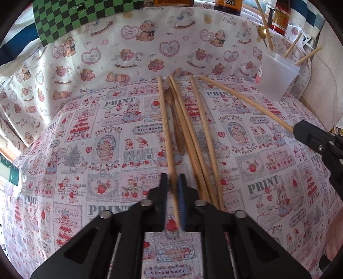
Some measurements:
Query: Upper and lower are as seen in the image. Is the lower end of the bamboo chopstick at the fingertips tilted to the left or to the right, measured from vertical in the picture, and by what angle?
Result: right by 7 degrees
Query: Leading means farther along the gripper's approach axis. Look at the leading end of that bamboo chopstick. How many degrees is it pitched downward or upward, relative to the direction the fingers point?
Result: up by 44 degrees
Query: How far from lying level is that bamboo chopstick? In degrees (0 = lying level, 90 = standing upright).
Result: 2 degrees
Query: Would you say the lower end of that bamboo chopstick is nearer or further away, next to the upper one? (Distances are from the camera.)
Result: nearer
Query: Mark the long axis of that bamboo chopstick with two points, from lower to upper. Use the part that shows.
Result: (178, 227) and (159, 77)
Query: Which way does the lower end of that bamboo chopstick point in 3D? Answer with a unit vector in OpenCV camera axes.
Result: [0.12, 0.84, -0.53]
